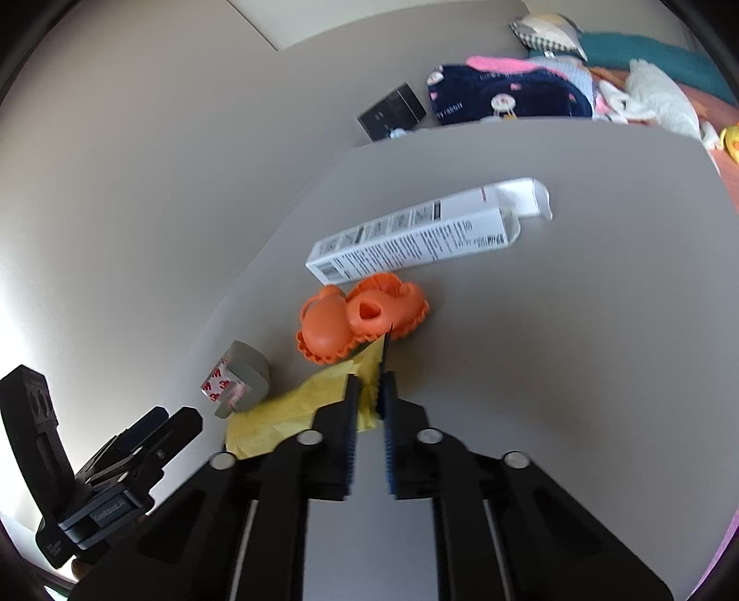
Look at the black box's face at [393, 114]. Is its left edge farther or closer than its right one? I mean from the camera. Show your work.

Normal (right, down, forward): x=0.61, y=0.19, z=-0.77
Result: Closer.

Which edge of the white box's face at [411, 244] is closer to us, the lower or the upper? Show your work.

Normal (right, down, forward): x=-0.24, y=0.74, z=-0.62
Result: The upper edge.

